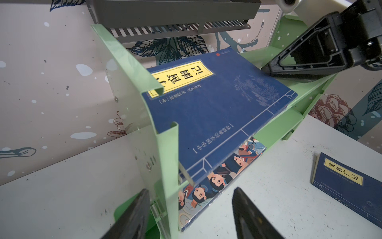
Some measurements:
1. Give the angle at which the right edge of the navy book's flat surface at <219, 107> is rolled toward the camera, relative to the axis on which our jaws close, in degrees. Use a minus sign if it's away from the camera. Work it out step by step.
Normal (right, down, forward): x=0.13, y=-0.62, z=-0.77
Line between the fingertips: x=1.00, y=0.00, z=0.02
Result: -7
